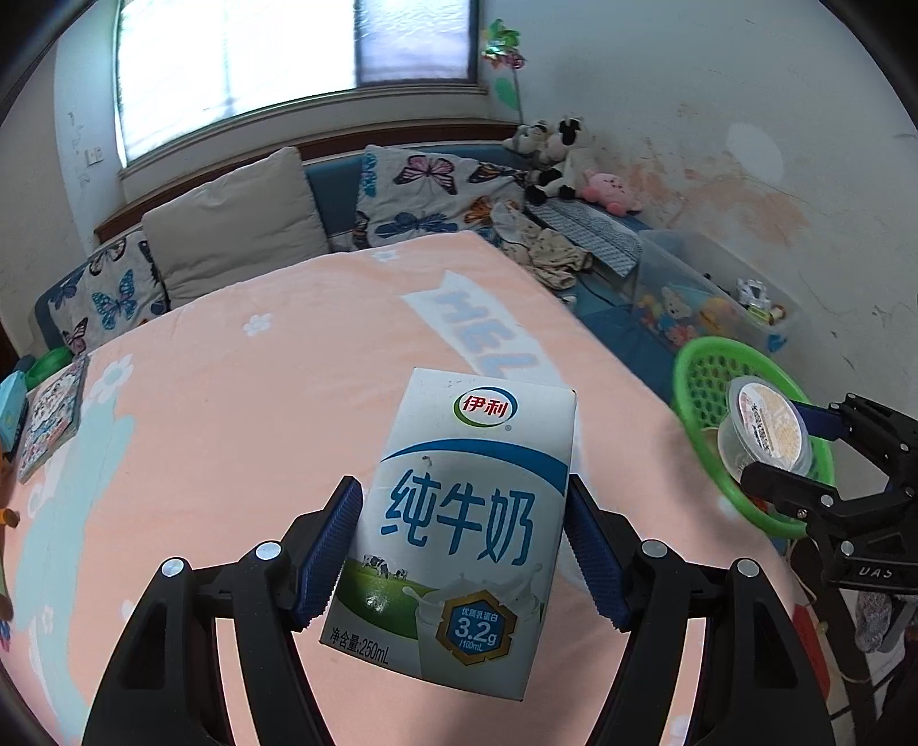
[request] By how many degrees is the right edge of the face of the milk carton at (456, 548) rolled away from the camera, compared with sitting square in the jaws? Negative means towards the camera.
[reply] -6
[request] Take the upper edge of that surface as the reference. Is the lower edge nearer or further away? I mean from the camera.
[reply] Nearer.
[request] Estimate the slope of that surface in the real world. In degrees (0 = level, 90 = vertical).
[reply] 10 degrees.
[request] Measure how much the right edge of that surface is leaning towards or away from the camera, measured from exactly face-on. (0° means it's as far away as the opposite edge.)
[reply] Towards the camera by 5 degrees.
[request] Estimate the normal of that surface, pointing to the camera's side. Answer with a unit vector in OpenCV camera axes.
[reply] [-0.08, -0.60, -0.80]
